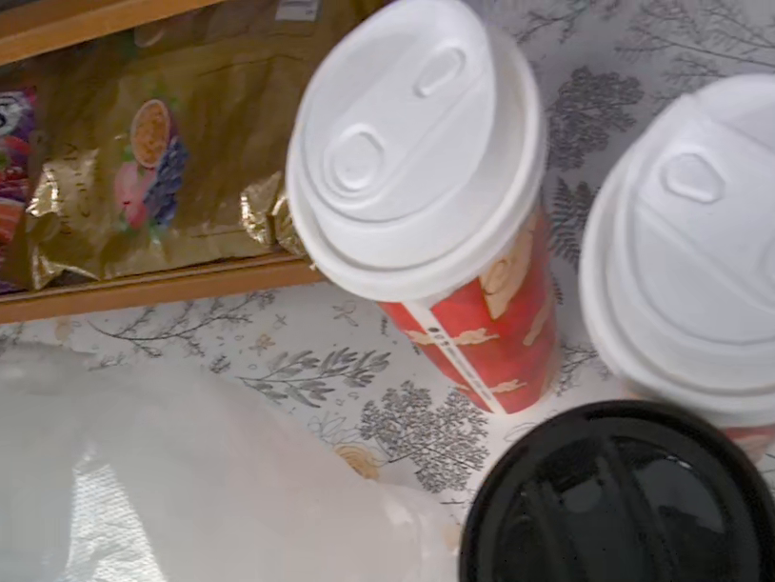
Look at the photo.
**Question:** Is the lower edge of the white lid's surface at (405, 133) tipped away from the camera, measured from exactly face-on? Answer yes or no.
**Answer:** no

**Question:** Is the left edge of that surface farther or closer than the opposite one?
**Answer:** farther

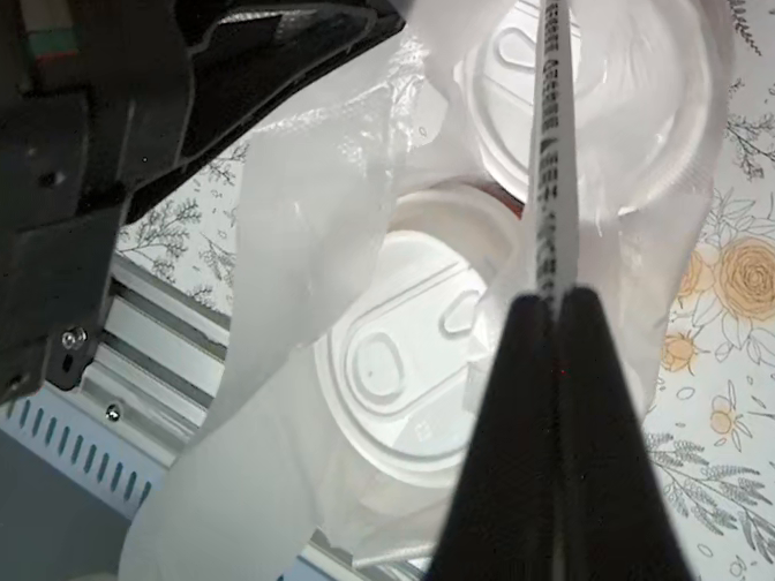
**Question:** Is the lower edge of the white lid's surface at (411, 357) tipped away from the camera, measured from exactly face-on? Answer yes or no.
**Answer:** yes

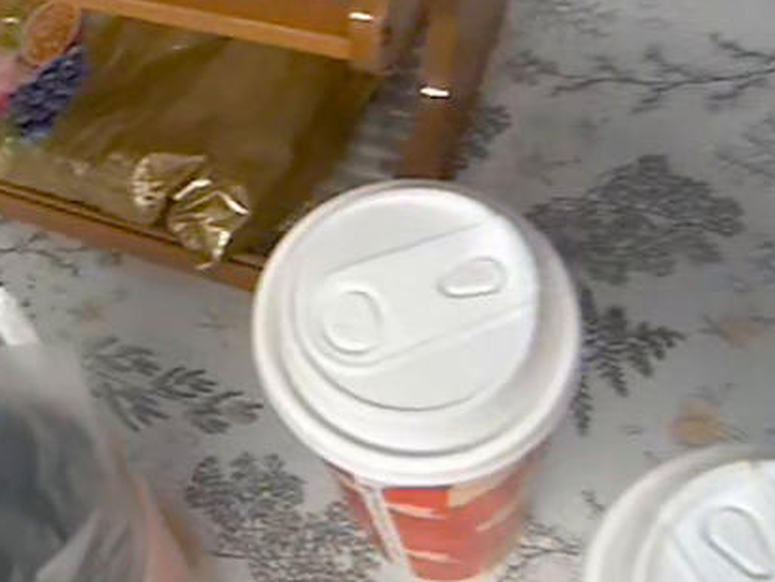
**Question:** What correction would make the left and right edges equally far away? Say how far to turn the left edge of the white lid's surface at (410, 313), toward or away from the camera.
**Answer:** turn it toward the camera by 4 degrees

